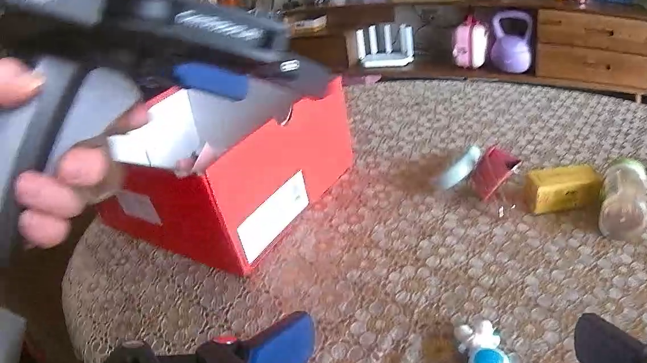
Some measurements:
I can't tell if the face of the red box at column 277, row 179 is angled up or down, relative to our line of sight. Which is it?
Down.
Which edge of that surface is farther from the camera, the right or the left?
The right edge.
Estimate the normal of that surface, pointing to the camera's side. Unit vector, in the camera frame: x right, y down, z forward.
(0.83, 0.13, -0.54)
